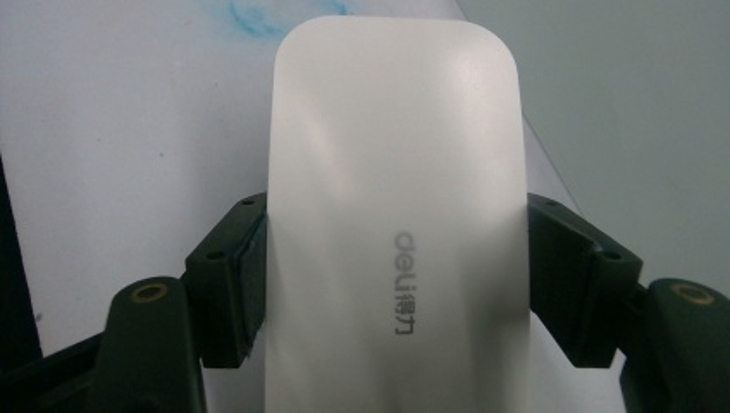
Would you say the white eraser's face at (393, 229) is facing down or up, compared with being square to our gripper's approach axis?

Up.

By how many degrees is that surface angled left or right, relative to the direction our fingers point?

Right by 2 degrees.

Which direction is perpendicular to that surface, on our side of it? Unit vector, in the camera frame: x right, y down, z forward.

[0.05, -0.03, -1.00]

